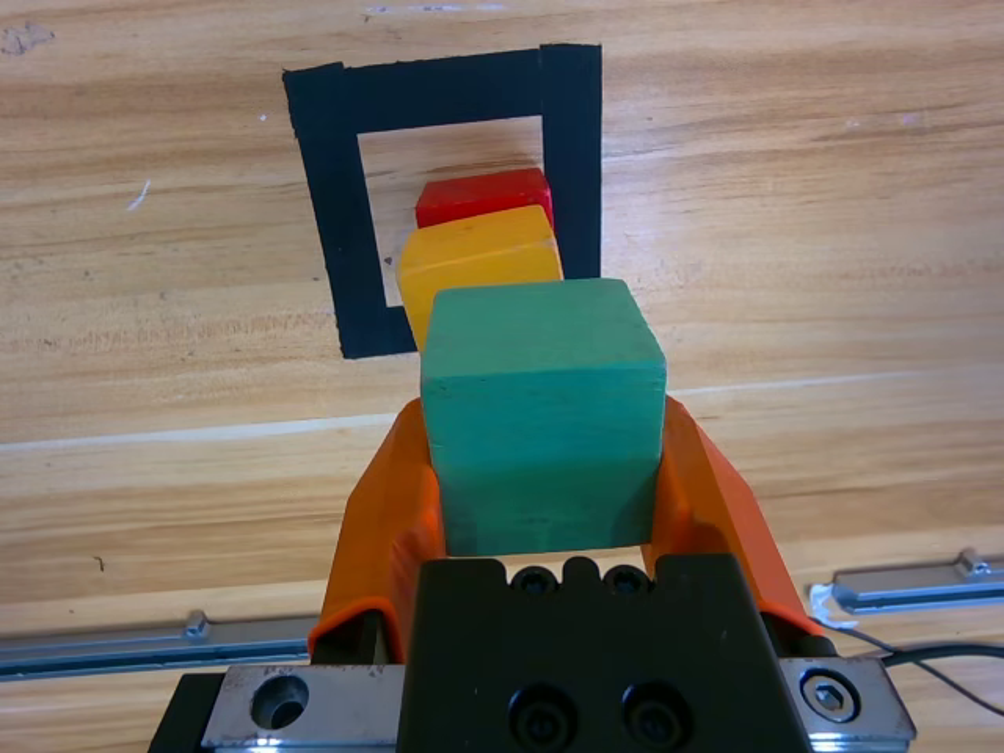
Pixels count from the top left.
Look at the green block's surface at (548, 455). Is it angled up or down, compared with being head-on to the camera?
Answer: Down
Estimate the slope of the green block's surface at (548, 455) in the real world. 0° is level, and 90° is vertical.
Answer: 6 deg
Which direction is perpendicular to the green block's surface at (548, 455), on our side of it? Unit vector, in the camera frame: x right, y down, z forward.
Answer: [0.00, 0.55, -0.84]
